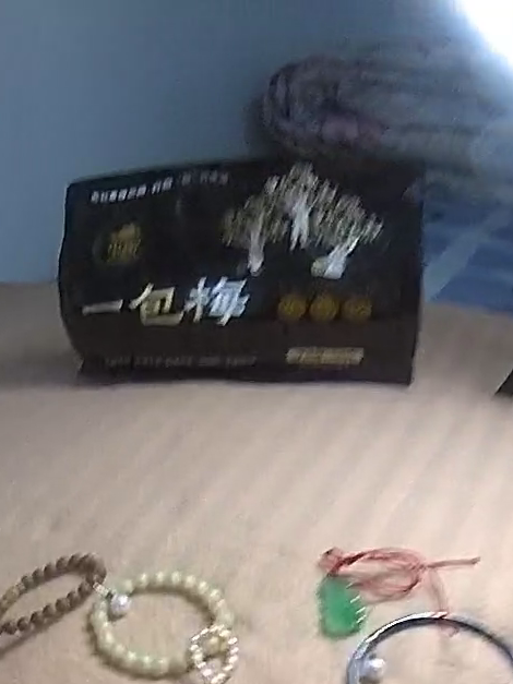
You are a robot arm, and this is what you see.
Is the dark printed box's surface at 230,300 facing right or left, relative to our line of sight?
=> left
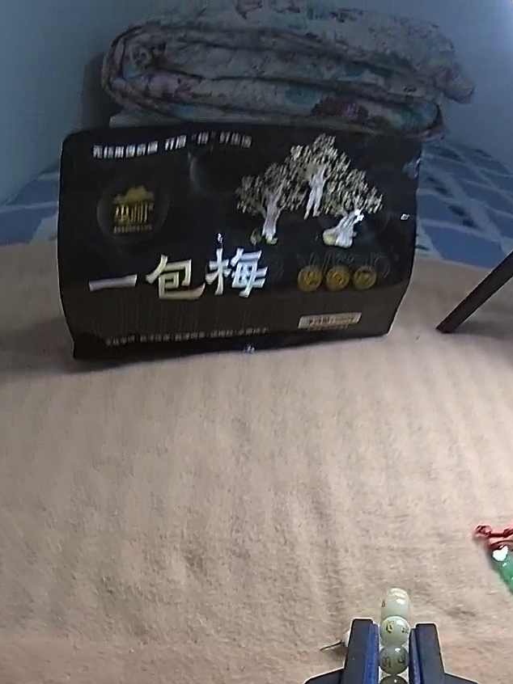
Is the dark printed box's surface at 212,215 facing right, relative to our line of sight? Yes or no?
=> yes
